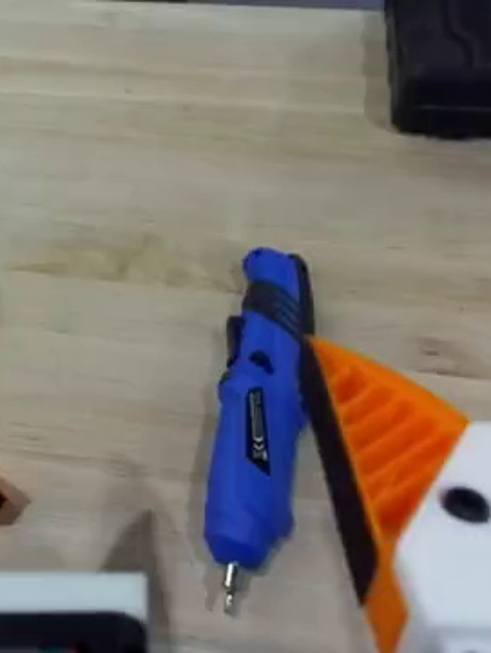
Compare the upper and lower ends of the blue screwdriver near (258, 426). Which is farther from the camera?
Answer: upper
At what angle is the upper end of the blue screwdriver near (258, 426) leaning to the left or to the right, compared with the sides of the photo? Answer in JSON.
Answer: {"direction": "right", "degrees": 8}
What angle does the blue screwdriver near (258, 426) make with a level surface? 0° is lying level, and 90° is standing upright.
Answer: 1°
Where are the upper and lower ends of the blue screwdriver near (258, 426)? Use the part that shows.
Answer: (281, 250) and (233, 614)
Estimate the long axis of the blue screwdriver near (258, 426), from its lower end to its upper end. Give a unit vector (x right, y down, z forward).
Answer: [0.13, -0.86, 0.50]
